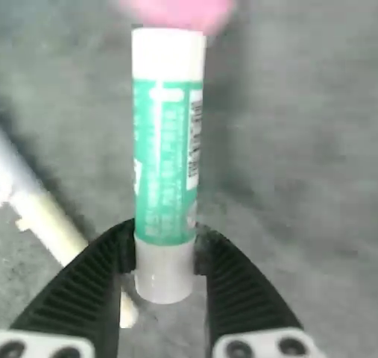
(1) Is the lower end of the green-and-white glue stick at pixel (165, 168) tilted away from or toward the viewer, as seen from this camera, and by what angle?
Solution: Away by 20 deg
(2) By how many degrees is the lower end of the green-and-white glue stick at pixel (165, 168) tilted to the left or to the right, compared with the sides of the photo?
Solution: 0 deg
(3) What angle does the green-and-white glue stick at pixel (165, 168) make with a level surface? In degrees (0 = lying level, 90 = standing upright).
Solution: 1 deg
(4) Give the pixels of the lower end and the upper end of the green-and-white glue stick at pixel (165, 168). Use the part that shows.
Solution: (164, 303) and (166, 28)
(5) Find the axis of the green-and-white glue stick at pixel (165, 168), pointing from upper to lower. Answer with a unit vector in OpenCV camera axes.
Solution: (-0.03, 0.94, 0.33)
